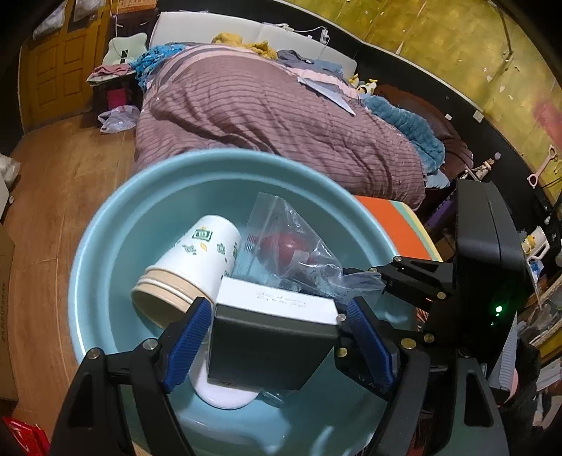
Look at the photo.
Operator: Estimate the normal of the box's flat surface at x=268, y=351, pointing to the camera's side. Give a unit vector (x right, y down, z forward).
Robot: x=0.03, y=0.34, z=-0.94
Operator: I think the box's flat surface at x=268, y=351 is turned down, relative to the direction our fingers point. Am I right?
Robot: yes
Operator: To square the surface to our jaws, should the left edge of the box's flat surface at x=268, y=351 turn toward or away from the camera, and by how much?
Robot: 0 degrees
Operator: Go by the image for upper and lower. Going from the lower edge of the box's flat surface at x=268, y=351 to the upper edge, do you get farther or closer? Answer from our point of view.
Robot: closer
